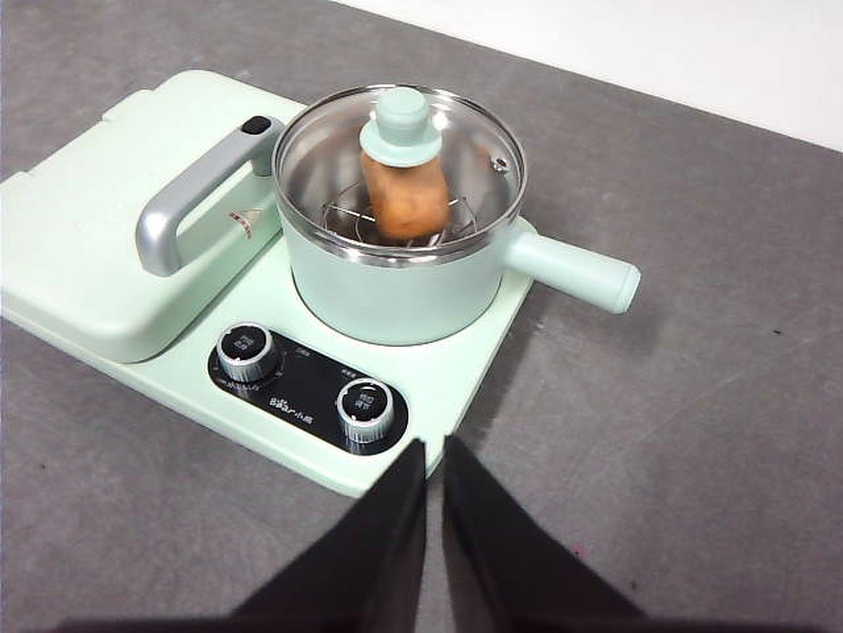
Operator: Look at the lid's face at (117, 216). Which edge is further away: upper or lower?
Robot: Upper
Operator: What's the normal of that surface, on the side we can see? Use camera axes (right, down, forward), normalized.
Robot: x=0.02, y=-0.60, z=-0.80
